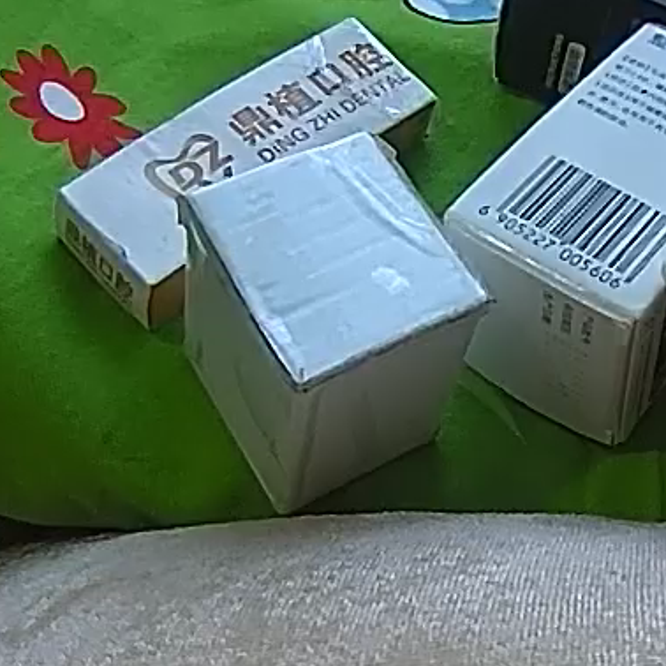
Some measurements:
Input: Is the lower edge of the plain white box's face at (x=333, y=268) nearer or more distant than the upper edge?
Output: nearer
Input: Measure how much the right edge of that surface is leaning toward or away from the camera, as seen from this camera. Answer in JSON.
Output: {"direction": "away", "degrees": 5}
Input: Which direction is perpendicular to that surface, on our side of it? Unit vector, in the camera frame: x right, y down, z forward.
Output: (0.06, -0.56, -0.83)
